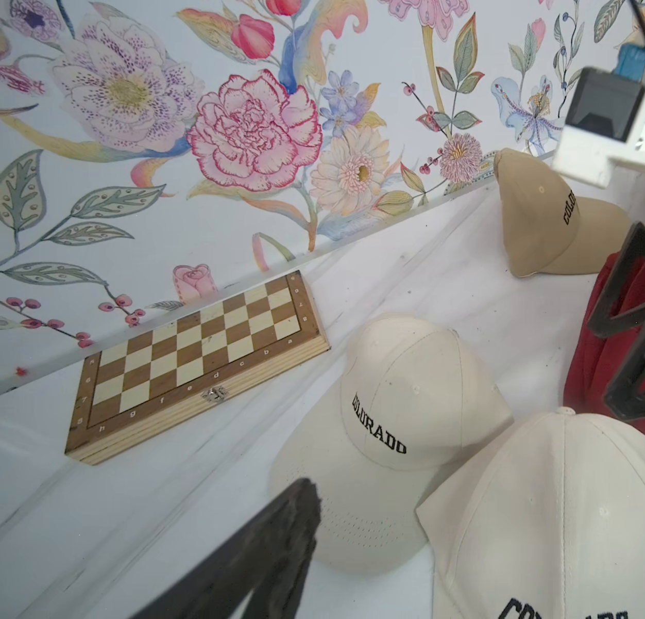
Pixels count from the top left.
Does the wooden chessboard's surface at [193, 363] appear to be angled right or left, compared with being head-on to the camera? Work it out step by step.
Normal (right, down, forward): x=-0.37, y=-0.63, z=-0.68
Result: left
